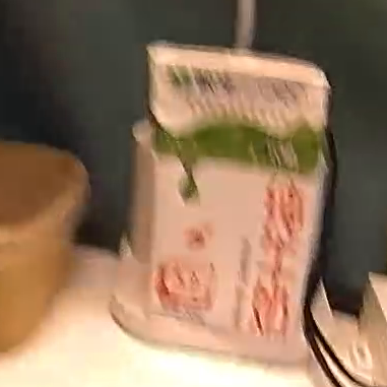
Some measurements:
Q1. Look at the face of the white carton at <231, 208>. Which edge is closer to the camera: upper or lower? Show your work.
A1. Normal (right, down, forward): x=-0.09, y=0.28, z=-0.96
Result: The upper edge

